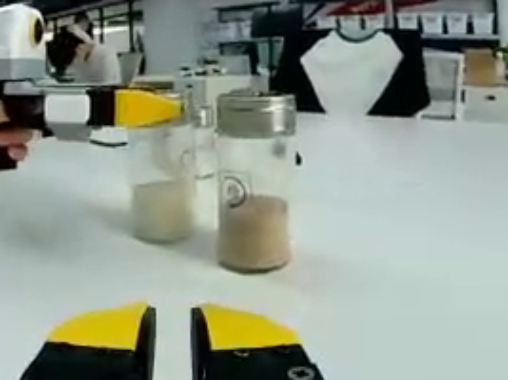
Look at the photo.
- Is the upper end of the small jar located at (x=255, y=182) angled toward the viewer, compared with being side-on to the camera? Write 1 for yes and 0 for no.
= 1
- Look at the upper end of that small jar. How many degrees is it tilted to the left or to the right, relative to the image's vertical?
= right by 2°
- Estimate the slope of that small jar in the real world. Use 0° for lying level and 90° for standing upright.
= 88°
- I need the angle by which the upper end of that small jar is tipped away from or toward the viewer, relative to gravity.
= toward by 1°
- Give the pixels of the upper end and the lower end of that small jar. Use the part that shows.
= (x=256, y=92) and (x=251, y=272)
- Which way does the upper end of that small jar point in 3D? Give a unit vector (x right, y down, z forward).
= (0.02, -0.94, -0.33)
